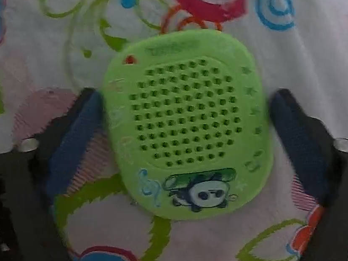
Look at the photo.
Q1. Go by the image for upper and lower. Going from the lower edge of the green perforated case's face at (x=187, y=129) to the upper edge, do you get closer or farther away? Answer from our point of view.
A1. Closer

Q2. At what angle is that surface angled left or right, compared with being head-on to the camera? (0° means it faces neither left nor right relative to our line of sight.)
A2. 0 degrees

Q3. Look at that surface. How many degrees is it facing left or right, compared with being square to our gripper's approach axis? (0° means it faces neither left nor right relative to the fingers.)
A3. 0 degrees

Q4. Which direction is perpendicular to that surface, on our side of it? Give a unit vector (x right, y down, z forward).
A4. [-0.05, 0.20, -0.98]

